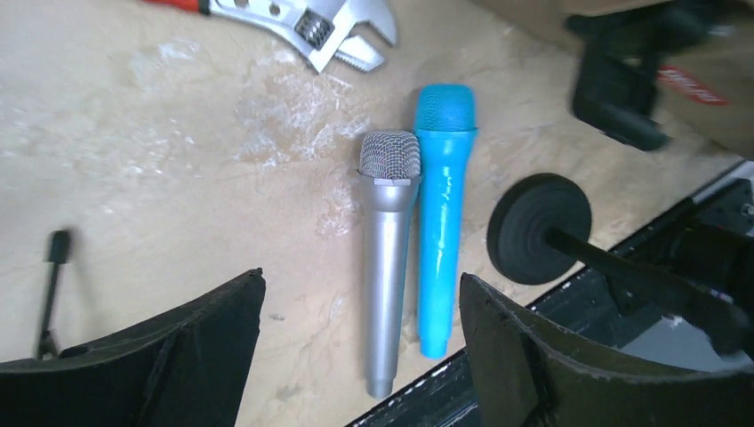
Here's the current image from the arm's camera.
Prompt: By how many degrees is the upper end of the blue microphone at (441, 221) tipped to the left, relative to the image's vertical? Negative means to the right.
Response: -3

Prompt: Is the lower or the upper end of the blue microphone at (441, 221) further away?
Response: The lower end

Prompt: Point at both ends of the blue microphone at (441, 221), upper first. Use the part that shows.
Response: (448, 84) and (434, 359)

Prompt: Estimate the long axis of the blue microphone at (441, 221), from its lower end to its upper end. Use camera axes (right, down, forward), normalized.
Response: [-0.02, -0.93, -0.37]

